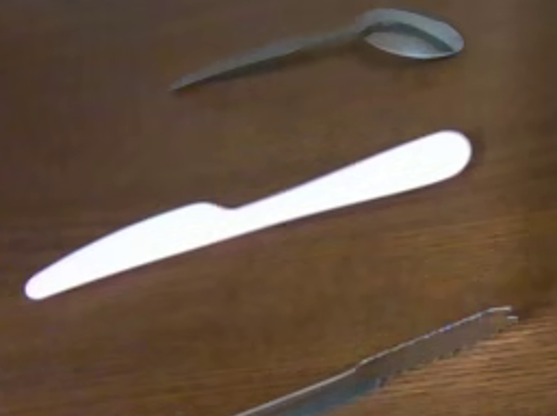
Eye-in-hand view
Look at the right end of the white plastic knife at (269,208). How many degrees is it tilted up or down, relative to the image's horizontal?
Up by 16 degrees
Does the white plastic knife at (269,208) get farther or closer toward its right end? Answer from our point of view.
Closer
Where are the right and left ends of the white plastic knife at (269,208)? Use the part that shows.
(472,150) and (19,280)
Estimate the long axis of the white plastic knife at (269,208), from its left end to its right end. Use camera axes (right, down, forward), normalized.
x=0.85, y=-0.31, z=-0.42
